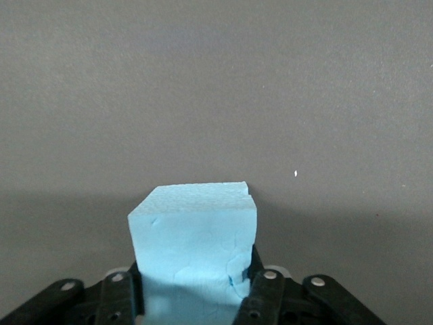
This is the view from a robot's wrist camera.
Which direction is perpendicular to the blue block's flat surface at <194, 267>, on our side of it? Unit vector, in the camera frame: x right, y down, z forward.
[0.05, 0.21, -0.98]
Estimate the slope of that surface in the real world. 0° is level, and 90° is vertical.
9 degrees
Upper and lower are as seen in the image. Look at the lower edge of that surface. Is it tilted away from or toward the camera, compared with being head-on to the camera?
away from the camera
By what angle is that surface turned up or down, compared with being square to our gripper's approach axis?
down by 8 degrees
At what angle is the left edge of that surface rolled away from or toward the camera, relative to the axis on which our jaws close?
toward the camera by 3 degrees
